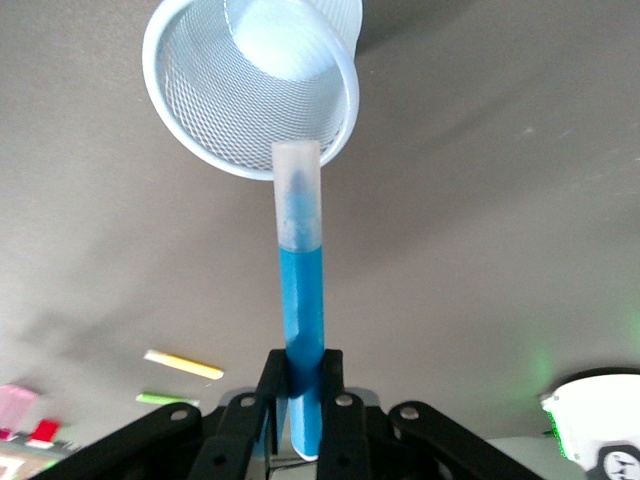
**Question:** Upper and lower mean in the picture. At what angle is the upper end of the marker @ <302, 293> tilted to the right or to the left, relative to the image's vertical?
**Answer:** To the left by 3°

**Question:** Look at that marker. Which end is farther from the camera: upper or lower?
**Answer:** The lower end

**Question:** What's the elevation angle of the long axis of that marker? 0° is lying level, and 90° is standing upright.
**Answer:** 33°

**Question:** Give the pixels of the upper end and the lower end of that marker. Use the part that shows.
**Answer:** <295, 141> and <309, 459>

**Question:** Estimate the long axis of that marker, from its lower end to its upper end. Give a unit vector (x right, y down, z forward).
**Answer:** [-0.03, -0.96, -0.29]

